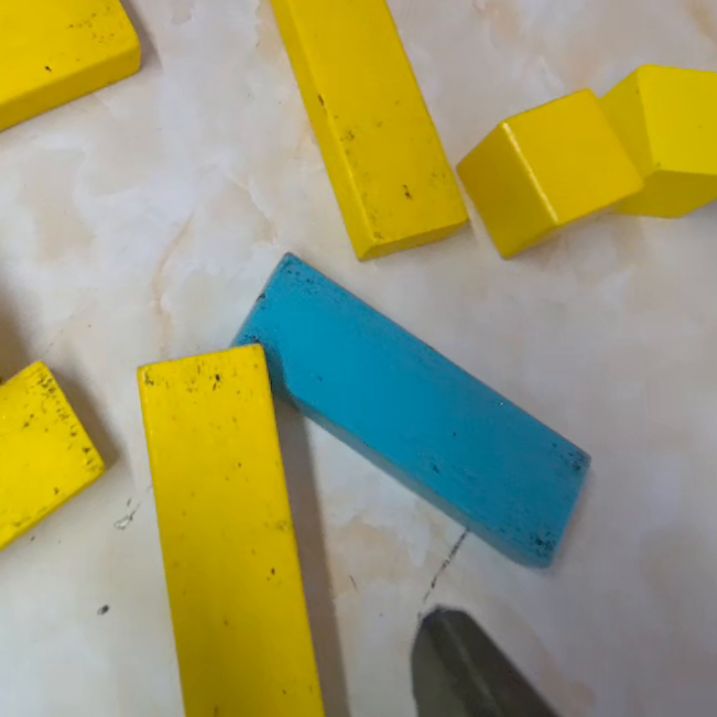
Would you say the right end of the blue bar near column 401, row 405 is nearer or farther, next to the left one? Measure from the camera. Farther
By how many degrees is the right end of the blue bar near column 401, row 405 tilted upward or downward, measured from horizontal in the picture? 37° down
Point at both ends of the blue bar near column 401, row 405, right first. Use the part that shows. column 571, row 532 and column 257, row 297
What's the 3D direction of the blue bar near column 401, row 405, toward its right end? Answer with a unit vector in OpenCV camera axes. x=0.81, y=0.57, z=0.16
